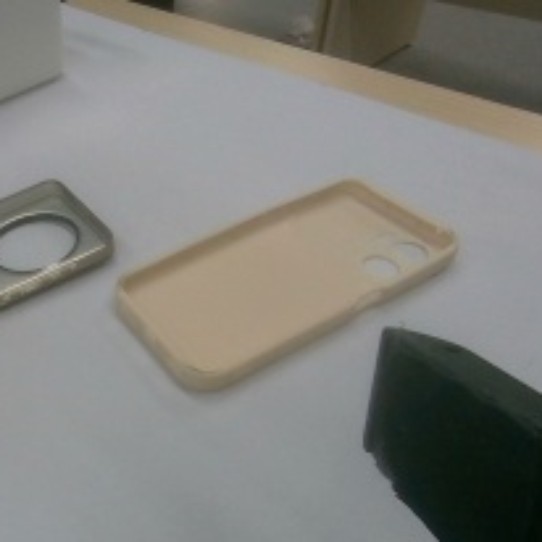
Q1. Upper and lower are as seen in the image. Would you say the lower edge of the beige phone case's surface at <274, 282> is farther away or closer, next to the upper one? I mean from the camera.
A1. closer

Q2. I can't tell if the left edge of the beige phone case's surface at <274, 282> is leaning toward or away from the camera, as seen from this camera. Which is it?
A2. toward the camera

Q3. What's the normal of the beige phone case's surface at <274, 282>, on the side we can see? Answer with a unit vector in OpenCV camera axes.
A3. [0.11, -0.75, -0.66]

